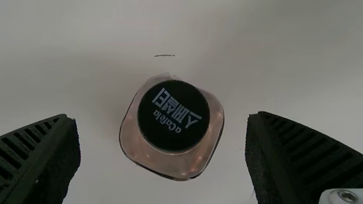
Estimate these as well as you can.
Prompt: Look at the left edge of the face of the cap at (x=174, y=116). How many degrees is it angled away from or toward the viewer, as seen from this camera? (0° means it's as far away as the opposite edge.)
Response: toward by 3 deg

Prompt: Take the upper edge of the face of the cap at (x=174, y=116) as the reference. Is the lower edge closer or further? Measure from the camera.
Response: closer

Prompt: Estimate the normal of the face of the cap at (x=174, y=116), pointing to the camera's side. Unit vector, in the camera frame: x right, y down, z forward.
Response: [0.07, -0.21, -0.98]

